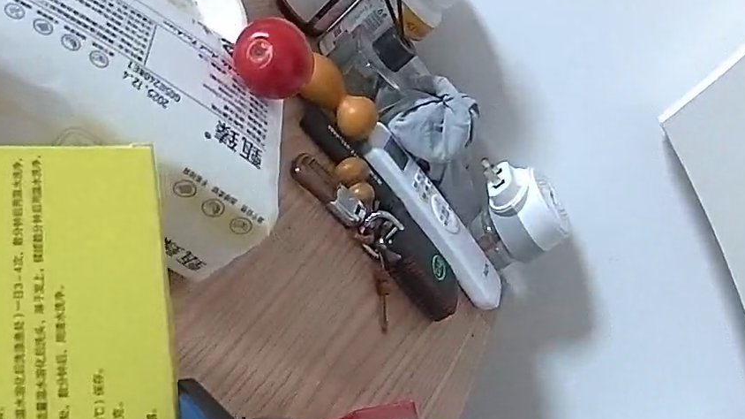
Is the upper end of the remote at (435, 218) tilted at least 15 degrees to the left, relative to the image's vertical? yes
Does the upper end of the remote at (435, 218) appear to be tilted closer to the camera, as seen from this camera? yes
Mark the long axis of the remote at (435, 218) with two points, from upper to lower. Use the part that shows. (366, 135) and (500, 304)
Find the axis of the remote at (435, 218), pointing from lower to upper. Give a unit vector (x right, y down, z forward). [-0.64, -0.72, -0.26]
